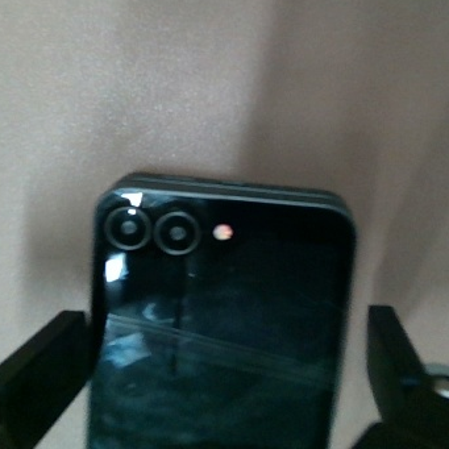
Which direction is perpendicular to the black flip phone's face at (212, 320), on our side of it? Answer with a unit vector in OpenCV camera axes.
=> x=-0.05, y=0.29, z=-0.95
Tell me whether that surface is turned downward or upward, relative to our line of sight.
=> Downward.
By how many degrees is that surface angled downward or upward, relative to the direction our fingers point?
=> Downward by 1°.
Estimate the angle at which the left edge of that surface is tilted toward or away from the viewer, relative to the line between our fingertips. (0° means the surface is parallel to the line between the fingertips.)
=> Toward the viewer by 1°.
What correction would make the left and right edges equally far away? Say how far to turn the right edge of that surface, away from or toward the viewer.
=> Turn it away from the viewer by 4°.
